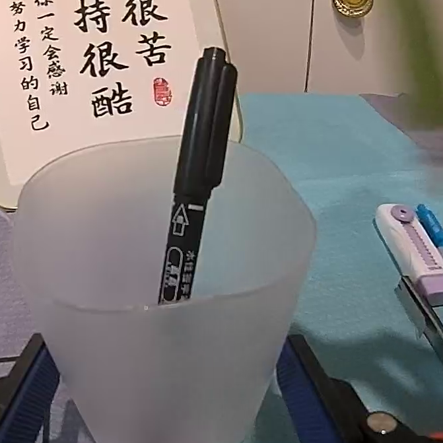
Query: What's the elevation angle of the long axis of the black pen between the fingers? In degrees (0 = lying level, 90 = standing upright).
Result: 63 deg
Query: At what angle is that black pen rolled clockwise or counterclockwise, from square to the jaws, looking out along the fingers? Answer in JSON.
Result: {"direction": "clockwise", "degrees": 10}
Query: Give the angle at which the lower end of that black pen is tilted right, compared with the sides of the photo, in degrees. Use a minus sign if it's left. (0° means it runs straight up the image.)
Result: -12
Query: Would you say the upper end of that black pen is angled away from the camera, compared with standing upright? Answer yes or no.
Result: yes
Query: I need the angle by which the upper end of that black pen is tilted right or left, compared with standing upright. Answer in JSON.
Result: {"direction": "right", "degrees": 12}
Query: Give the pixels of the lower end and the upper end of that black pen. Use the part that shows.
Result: (169,305) and (222,49)
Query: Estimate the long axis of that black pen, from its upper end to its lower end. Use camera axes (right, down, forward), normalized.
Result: (-0.22, 0.95, 0.20)
